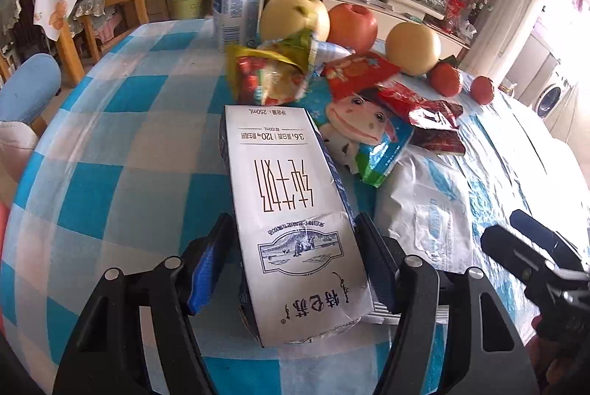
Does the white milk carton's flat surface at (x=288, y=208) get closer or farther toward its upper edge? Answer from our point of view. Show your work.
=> Normal (right, down, forward): x=0.26, y=-0.45, z=-0.86
Result: farther
